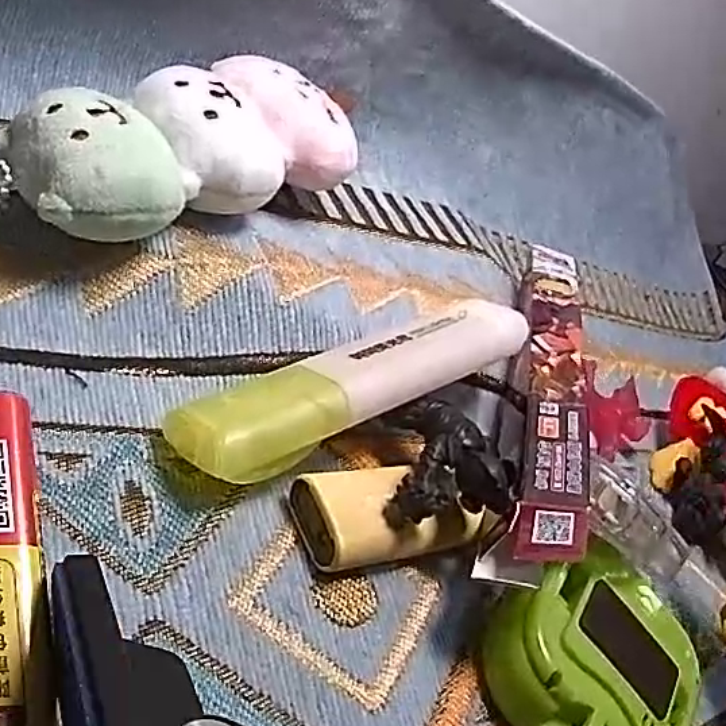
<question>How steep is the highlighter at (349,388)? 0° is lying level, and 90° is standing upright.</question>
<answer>12 degrees</answer>
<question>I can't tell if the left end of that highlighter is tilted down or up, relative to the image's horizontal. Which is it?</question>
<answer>down</answer>
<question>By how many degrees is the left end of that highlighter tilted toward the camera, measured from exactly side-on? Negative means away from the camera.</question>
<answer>42</answer>
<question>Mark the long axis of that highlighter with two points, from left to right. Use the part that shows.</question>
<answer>(174,464) and (521,307)</answer>
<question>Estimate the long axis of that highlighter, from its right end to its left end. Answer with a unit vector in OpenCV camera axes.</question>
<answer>(-0.70, 0.29, -0.66)</answer>
